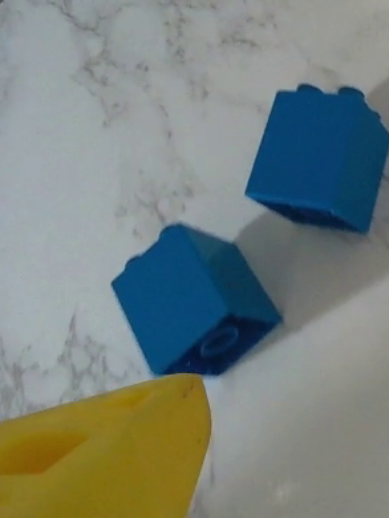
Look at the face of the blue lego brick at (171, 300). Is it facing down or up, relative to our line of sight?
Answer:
up
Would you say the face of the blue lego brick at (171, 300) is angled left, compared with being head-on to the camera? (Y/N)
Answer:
Y
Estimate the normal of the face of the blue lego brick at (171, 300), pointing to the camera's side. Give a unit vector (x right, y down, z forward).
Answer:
[-0.63, -0.21, -0.75]
